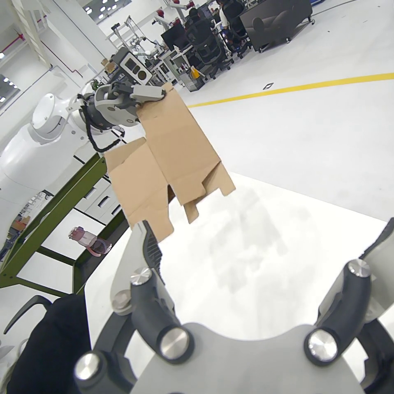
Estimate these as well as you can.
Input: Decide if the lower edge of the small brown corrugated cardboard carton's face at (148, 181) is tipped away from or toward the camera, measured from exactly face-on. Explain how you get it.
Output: Normal (right, down, forward): [-0.44, -0.27, -0.85]
Result: Toward.
